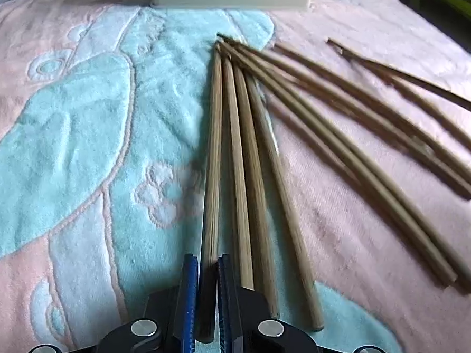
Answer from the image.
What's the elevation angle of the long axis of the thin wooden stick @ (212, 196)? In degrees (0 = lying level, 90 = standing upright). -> 0°.
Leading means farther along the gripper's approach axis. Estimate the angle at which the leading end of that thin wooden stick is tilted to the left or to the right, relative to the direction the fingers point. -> Right by 3°.
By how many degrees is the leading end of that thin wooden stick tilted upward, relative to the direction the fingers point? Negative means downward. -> 35
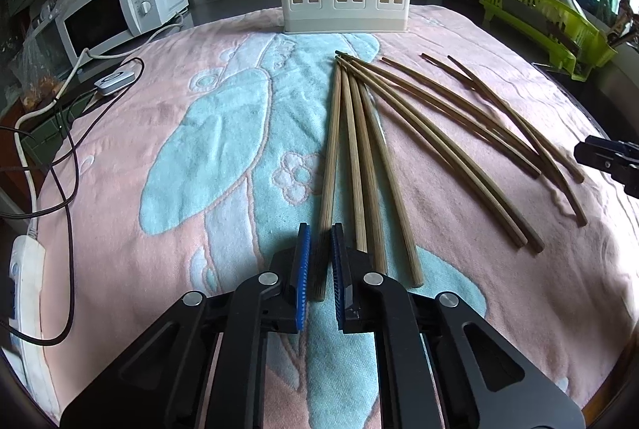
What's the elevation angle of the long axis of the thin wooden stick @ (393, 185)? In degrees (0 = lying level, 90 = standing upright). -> 0°.
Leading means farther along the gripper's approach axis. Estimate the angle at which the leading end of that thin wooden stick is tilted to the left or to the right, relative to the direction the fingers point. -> Left by 5°.
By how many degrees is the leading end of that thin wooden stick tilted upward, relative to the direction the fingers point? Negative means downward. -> 36
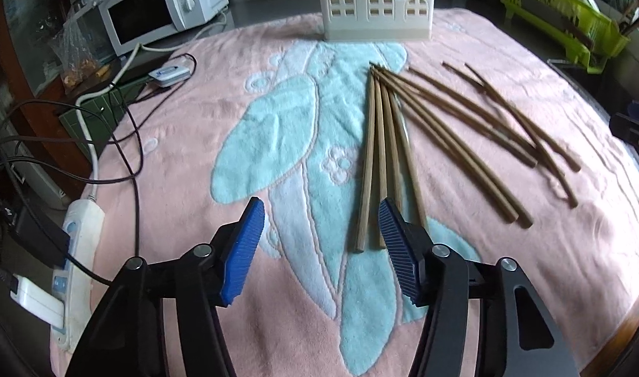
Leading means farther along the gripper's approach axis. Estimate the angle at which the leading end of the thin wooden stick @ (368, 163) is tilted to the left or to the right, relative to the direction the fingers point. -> Right by 12°.
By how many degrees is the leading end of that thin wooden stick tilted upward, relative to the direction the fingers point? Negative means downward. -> 31
